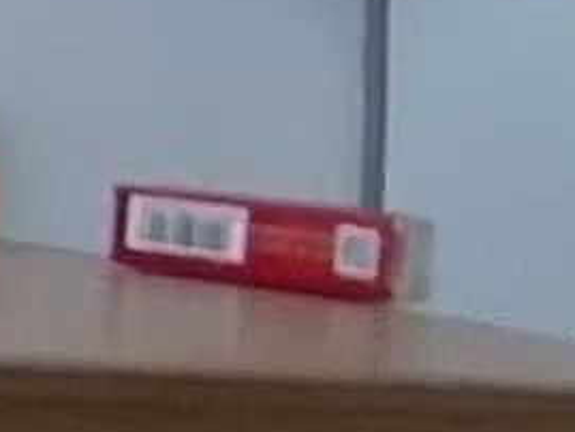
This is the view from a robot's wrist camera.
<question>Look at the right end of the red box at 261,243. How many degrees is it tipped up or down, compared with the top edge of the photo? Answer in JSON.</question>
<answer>{"direction": "down", "degrees": 8}</answer>
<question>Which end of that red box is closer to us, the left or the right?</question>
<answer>The right end</answer>
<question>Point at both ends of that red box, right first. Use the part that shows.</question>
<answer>408,266 and 112,222</answer>
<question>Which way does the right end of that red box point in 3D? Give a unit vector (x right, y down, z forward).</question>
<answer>(0.95, 0.10, -0.30)</answer>
